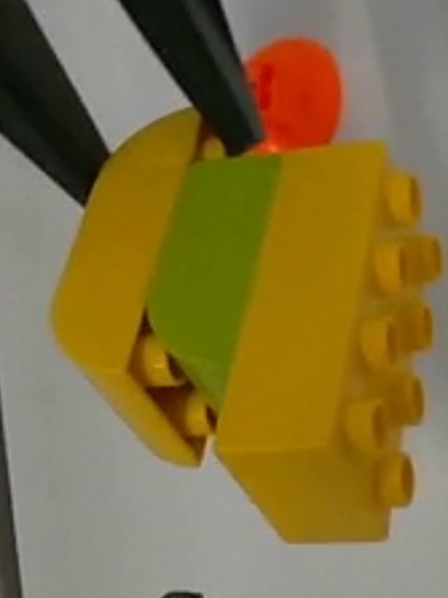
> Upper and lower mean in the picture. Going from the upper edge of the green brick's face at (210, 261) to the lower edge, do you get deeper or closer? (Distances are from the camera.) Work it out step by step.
Normal (right, down, forward): [-0.40, -0.60, -0.69]
Result: closer
